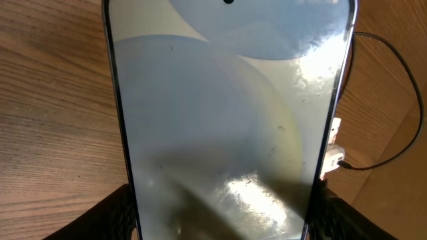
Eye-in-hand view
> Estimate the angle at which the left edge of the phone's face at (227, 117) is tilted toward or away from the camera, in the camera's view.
3° toward the camera
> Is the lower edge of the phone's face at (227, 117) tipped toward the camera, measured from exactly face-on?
nope
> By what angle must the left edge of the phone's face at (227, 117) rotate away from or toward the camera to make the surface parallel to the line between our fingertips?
0°
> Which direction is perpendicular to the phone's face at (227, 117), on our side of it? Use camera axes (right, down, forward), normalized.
[0.00, 0.34, -0.94]
